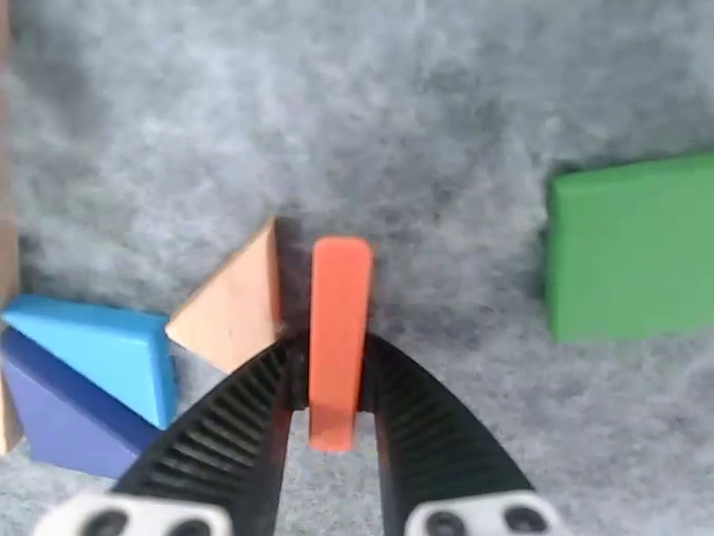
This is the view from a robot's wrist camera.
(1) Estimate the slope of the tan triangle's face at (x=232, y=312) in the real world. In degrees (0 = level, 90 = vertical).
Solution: 8 degrees
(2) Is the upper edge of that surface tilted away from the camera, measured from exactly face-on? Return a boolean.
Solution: false
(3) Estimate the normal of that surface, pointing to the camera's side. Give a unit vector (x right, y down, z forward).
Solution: [0.02, 0.46, -0.89]
